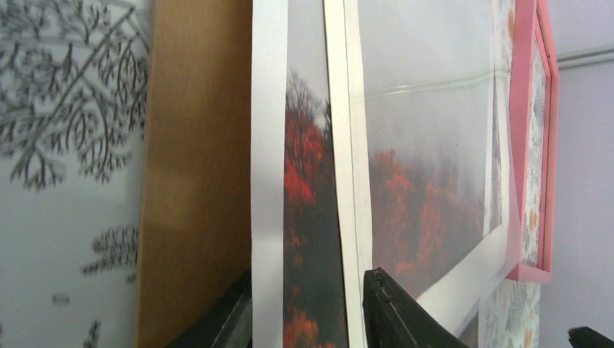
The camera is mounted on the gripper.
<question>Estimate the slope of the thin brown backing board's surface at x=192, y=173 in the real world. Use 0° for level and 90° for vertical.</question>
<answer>2°</answer>
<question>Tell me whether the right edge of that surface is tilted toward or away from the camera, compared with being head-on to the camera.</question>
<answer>Away from the camera</answer>
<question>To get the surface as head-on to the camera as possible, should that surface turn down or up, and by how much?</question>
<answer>0°</answer>
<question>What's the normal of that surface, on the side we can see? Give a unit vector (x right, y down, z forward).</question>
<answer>[0.70, 0.01, -0.71]</answer>
